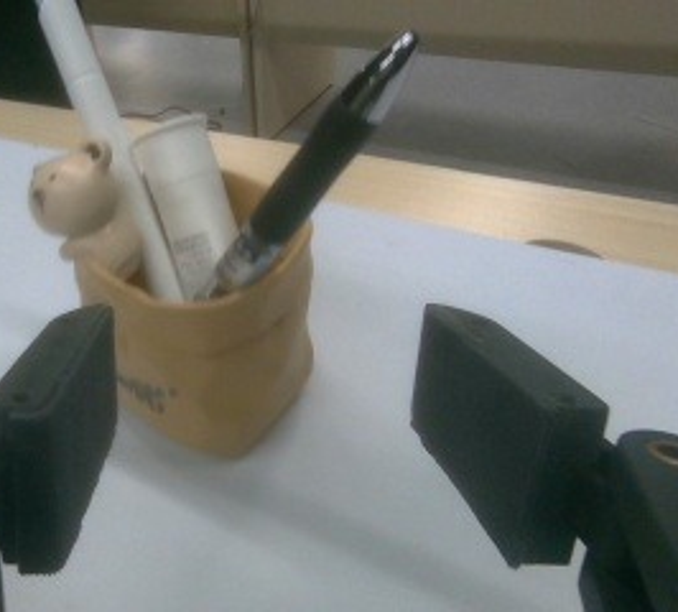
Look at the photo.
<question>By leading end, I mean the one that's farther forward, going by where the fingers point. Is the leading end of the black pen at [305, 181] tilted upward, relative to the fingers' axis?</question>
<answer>No.</answer>
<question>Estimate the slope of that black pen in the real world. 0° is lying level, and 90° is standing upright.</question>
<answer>55°.</answer>
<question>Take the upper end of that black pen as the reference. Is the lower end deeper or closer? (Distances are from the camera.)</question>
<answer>Deeper.</answer>
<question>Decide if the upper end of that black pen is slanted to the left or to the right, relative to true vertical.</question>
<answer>Right.</answer>
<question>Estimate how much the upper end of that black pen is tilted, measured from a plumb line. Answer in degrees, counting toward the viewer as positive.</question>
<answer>-3</answer>
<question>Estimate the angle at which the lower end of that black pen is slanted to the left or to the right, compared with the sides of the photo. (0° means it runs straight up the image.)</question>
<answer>37° left.</answer>
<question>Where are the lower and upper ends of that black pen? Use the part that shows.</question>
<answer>[210, 306] and [415, 35]</answer>
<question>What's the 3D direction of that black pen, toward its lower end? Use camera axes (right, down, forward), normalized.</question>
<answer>(-0.61, 0.63, 0.48)</answer>
